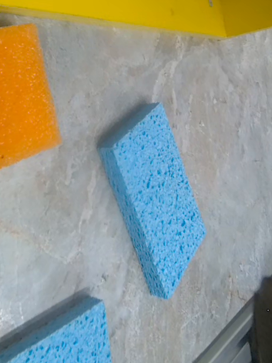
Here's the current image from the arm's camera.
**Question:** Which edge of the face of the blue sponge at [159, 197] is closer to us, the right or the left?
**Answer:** Left

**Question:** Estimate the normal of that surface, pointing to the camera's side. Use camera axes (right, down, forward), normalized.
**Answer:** (0.79, -0.01, -0.61)

